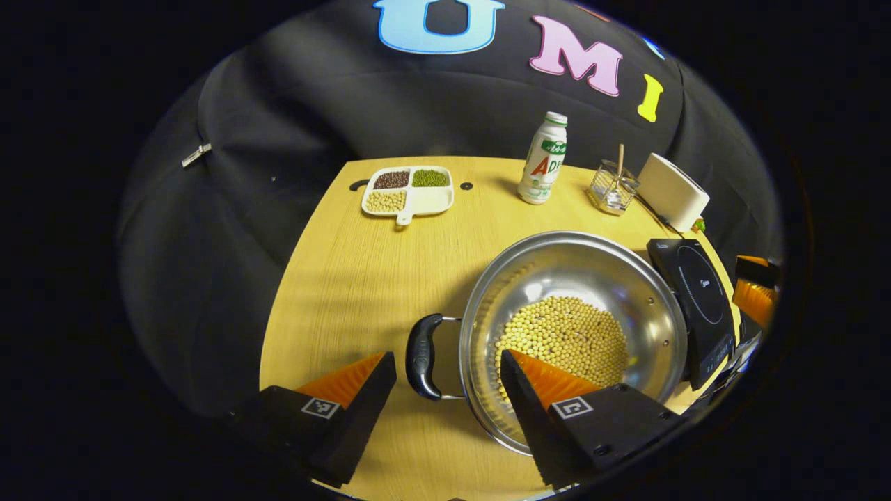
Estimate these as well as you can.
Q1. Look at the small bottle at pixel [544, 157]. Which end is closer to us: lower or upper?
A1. upper

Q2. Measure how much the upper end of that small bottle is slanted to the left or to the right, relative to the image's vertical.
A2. right by 17°

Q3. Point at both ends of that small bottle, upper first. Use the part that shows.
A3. [557, 113] and [529, 202]

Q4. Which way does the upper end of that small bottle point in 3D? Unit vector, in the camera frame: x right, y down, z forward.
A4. x=0.07, y=-0.69, z=-0.72

